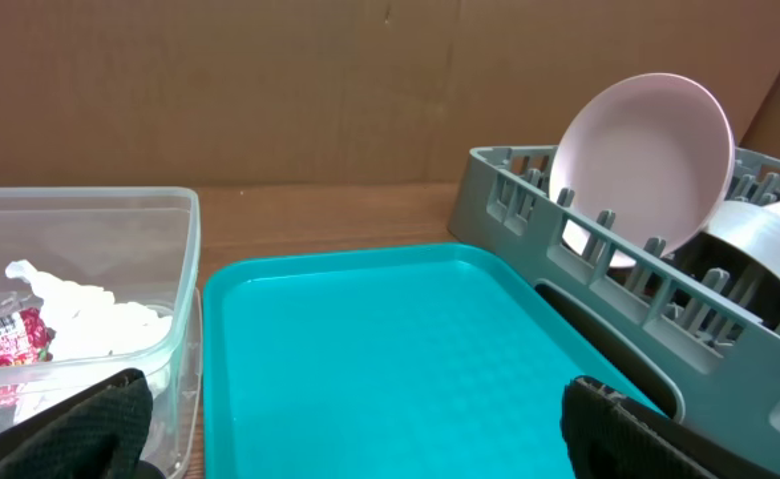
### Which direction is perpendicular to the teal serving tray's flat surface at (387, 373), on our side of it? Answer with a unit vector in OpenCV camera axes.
(0.13, -0.86, -0.49)

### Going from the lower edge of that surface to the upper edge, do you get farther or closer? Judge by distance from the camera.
Farther

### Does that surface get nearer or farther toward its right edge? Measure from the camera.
Farther

